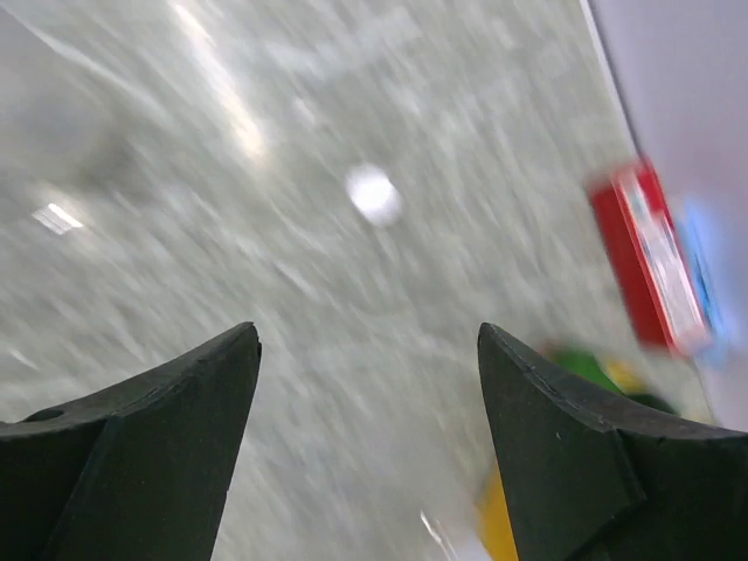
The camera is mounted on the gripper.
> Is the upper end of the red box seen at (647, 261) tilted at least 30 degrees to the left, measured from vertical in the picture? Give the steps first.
Ends: upper (614, 171); lower (680, 356)
Result: No.
